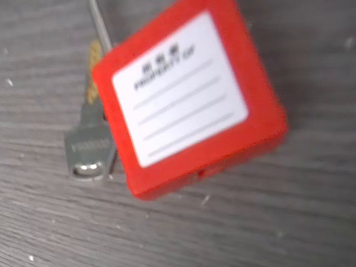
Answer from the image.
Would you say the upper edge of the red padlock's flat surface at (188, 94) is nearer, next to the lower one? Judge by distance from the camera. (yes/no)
No.

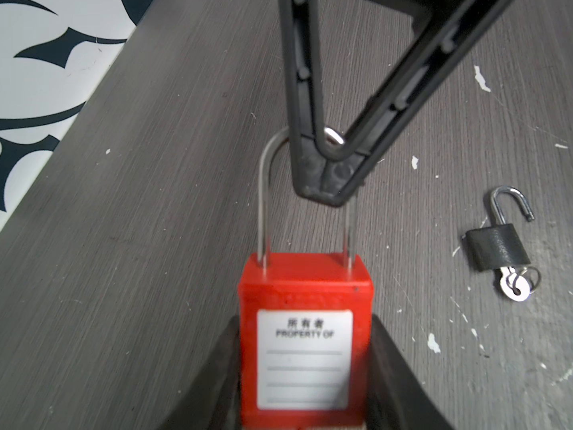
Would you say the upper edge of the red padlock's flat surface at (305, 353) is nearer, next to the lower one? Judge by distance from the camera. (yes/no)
Yes.

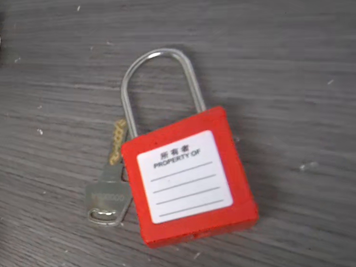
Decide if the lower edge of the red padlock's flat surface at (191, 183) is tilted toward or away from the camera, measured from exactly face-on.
Toward the camera.

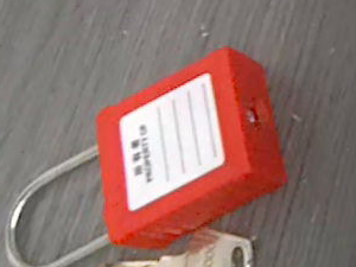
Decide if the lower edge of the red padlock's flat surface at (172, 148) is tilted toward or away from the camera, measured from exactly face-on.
Toward the camera.

